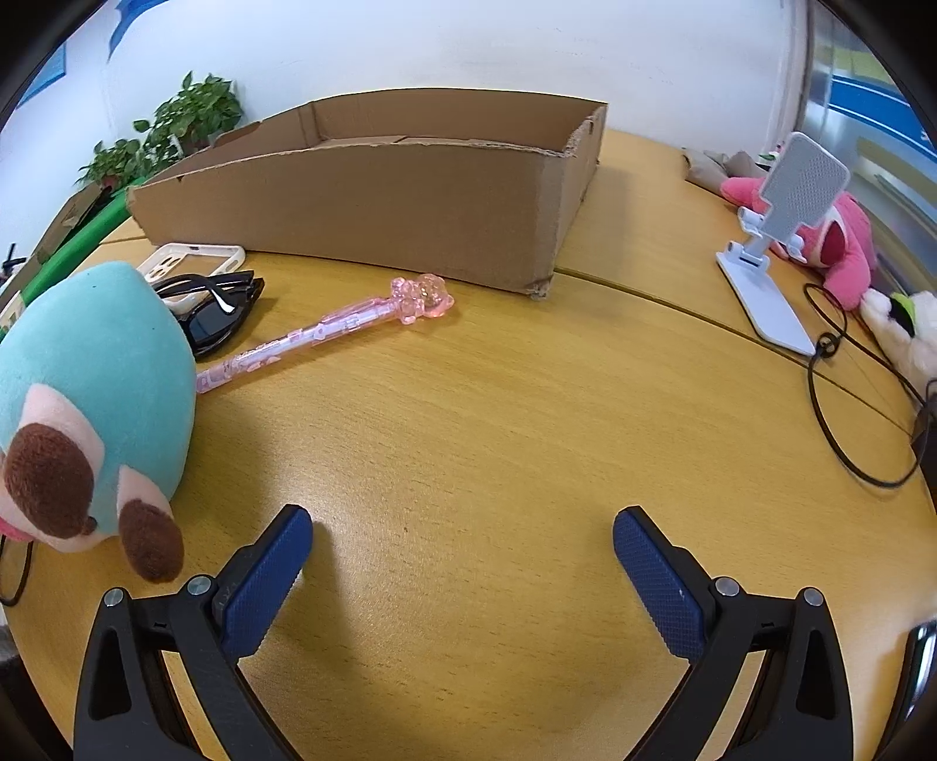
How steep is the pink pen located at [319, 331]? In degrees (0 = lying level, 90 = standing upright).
3°
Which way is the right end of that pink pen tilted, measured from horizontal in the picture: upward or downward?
up
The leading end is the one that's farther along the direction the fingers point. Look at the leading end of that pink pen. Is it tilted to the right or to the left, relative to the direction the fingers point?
right
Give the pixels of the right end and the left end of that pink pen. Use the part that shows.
[450, 287] and [194, 386]
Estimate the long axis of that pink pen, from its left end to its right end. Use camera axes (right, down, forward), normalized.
(0.91, -0.33, 0.23)
